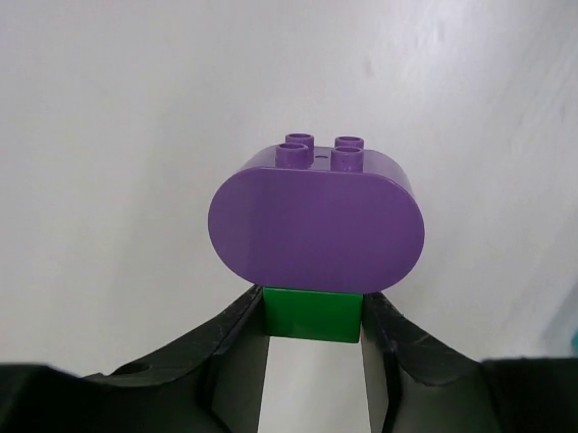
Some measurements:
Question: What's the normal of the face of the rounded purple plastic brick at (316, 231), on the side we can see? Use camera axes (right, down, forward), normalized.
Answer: x=-0.14, y=0.38, z=-0.91

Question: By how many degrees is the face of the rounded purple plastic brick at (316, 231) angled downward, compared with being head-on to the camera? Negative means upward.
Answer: 25

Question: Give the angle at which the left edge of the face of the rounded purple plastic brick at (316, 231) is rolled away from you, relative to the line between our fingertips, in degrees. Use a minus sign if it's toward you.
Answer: 3

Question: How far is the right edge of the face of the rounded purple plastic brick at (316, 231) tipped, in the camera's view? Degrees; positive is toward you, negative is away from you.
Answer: 5

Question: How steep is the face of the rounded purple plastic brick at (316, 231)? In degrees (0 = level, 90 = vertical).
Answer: 20°.

